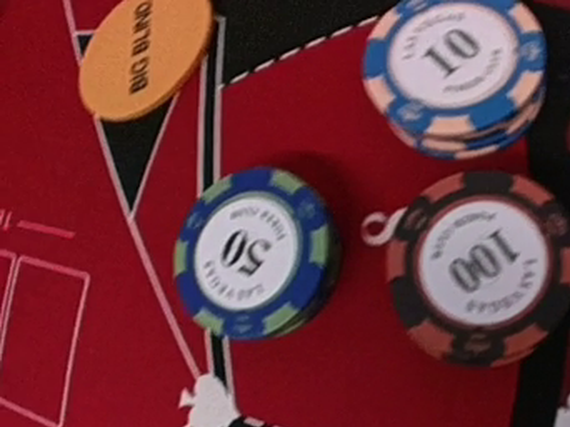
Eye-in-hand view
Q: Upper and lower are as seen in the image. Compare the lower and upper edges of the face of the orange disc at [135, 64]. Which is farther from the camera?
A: upper
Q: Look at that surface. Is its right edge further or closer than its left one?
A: closer
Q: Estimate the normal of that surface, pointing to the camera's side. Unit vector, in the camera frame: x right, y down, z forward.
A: (-0.41, -0.25, -0.88)
